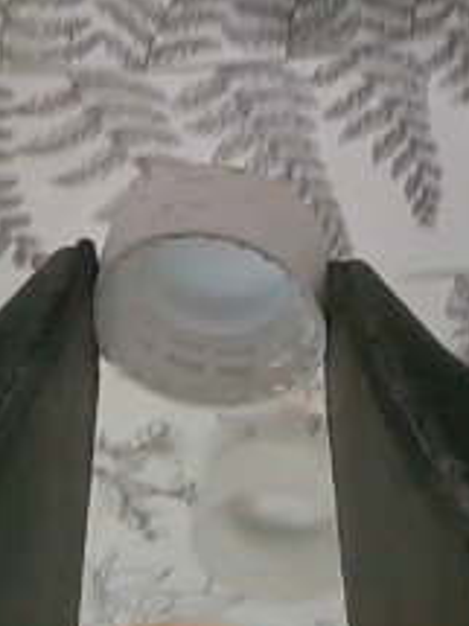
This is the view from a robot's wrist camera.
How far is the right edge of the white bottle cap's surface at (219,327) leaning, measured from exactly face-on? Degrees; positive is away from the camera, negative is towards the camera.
-1
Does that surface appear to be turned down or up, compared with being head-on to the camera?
Down.
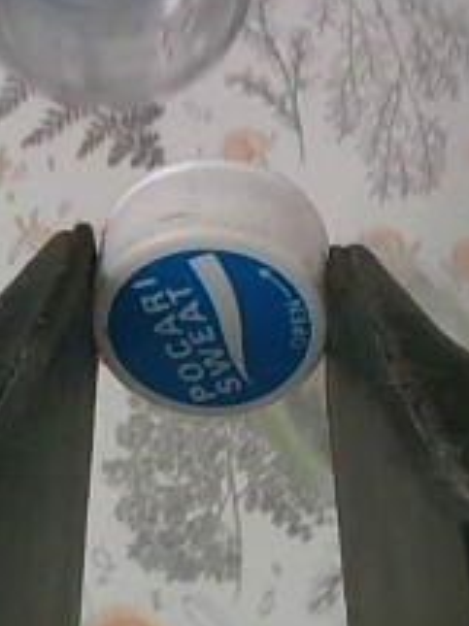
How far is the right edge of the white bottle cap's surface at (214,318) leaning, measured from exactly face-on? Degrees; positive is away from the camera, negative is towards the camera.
-1
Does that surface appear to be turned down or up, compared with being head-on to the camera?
Down.
